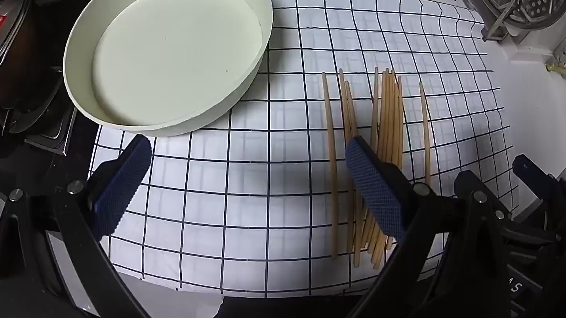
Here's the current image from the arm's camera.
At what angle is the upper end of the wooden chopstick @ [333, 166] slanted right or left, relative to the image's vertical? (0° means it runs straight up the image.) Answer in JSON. {"direction": "left", "degrees": 3}
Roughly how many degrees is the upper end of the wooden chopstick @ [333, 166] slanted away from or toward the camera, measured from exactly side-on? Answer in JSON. {"direction": "away", "degrees": 7}
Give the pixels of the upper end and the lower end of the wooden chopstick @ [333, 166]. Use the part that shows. [323, 72] and [334, 259]
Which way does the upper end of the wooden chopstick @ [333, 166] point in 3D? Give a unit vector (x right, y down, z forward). [-0.02, -0.99, 0.15]
